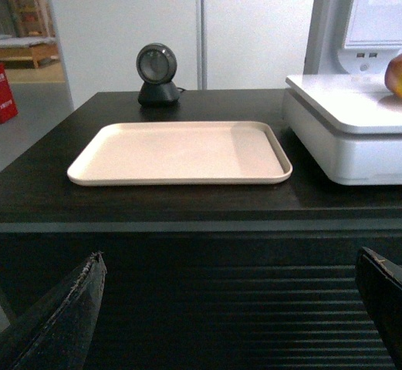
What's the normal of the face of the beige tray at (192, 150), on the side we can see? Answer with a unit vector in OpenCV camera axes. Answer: [-0.03, -0.86, -0.50]
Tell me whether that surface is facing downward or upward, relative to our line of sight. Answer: Up.
